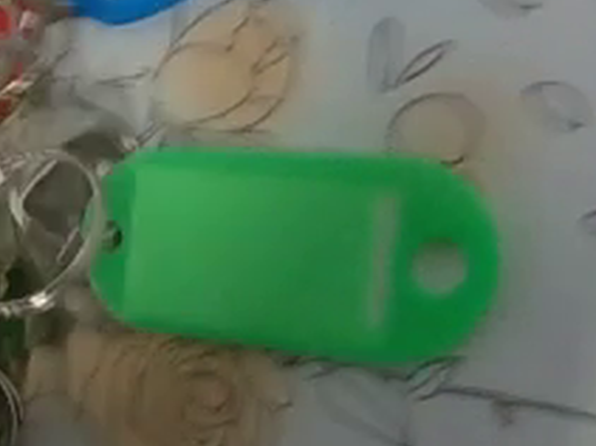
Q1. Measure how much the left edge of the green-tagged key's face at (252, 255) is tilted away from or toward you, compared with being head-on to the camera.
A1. away by 24°

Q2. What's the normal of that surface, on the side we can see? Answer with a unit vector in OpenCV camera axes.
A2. x=-0.37, y=-0.04, z=-0.93

